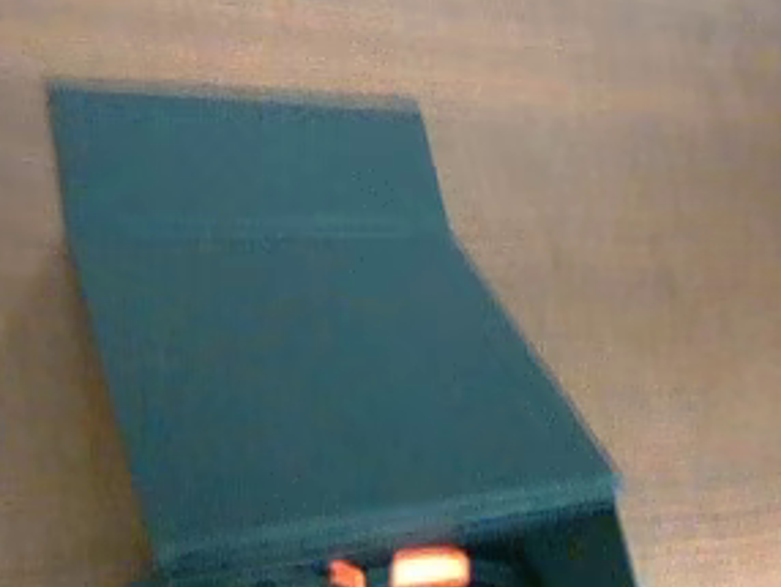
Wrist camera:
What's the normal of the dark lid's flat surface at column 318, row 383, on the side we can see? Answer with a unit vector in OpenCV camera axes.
x=0.27, y=-0.78, z=-0.56

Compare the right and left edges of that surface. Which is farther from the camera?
right

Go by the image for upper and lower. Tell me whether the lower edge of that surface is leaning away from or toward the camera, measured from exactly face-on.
toward

